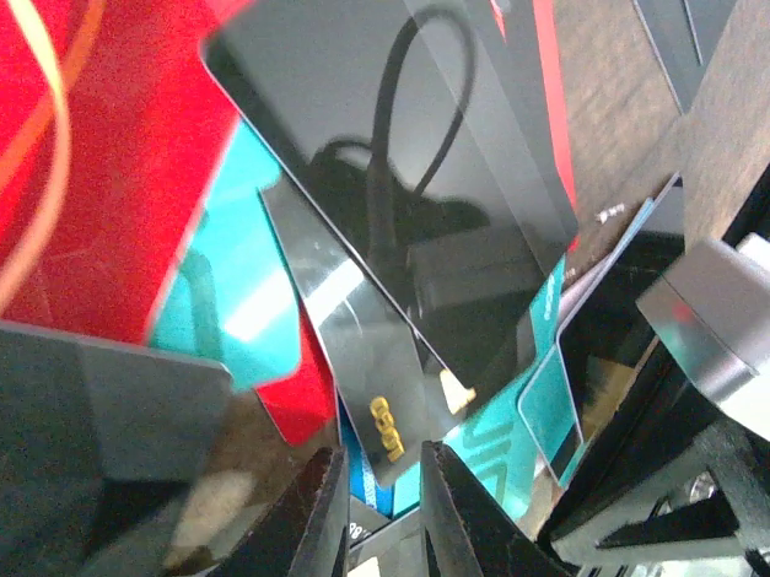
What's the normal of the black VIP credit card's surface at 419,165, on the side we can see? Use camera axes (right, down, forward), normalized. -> [0.62, 0.18, -0.76]
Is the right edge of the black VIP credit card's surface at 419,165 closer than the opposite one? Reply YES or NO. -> NO
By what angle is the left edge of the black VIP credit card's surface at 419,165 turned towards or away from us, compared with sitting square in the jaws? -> 38° towards us
